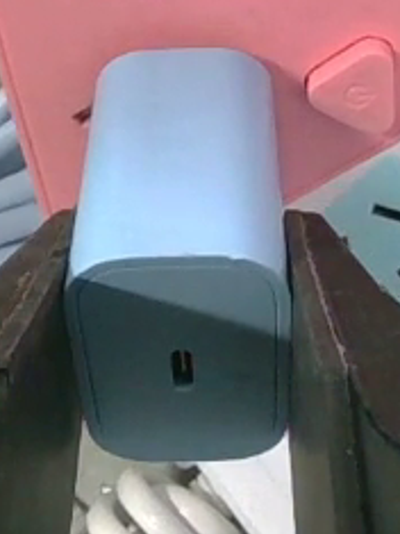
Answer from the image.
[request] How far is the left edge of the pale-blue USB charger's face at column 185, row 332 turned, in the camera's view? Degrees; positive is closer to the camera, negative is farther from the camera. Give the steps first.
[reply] Normal (right, down, forward): [-0.03, 0.65, -0.76]
Result: -3
